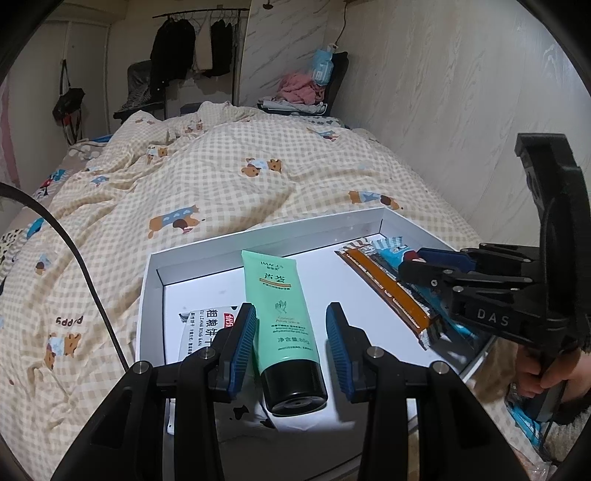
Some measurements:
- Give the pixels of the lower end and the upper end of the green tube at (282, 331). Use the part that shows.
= (298, 414) and (267, 246)
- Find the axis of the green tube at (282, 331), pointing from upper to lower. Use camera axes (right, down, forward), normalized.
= x=0.18, y=0.41, z=-0.90
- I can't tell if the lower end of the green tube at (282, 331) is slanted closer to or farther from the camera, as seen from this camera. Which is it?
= Closer
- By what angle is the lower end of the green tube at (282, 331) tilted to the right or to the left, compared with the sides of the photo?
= Right by 10°
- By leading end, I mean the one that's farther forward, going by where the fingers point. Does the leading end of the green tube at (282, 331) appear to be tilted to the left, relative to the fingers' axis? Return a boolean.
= True
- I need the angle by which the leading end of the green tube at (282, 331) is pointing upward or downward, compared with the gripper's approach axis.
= Up by 12°
